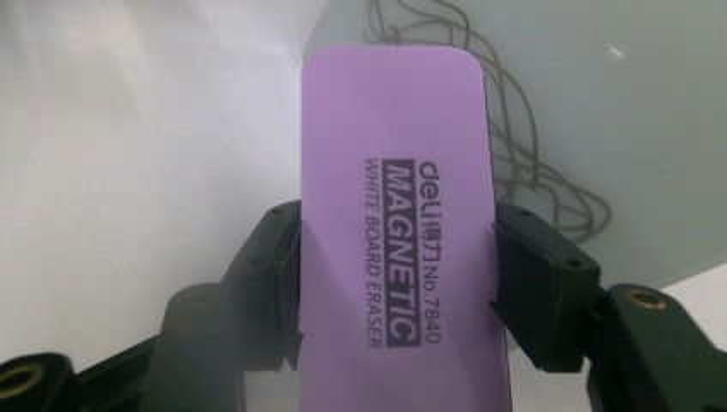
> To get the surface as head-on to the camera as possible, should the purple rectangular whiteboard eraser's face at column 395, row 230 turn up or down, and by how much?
turn it down by 6°
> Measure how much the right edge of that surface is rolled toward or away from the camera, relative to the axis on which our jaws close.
away from the camera by 1°
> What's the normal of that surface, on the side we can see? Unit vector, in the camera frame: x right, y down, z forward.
[0.02, -0.17, -0.98]
